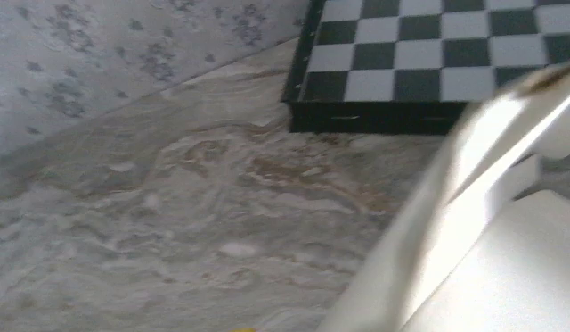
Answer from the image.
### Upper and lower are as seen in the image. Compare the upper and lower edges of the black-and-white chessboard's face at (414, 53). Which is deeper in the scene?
Upper

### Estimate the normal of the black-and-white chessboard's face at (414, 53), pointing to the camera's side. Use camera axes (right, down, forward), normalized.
[-0.21, -0.61, -0.77]

